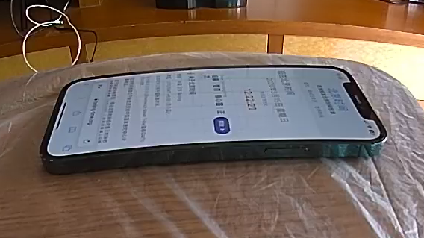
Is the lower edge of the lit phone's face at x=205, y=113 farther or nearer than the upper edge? nearer
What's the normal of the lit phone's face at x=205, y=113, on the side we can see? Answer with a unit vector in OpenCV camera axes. [-0.02, -0.83, -0.55]
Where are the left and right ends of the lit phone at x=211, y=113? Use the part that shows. x=37, y=131 and x=387, y=113
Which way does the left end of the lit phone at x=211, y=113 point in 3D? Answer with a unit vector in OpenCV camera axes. [-1.00, 0.05, -0.05]
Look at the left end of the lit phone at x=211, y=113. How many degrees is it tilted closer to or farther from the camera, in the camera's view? 4 degrees closer
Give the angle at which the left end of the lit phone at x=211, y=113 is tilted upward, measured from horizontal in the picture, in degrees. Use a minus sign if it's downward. -3
